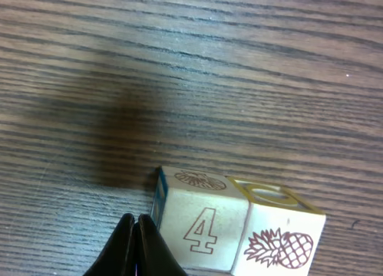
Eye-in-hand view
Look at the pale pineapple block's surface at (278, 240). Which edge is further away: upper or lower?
lower
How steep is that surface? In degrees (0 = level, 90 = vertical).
1°
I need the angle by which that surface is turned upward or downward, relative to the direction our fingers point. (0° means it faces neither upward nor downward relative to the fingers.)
16° up
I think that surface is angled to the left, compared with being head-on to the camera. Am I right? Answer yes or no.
no
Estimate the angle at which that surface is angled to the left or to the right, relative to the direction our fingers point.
0°
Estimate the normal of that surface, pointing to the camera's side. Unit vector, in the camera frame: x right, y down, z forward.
x=0.22, y=0.16, z=-0.96
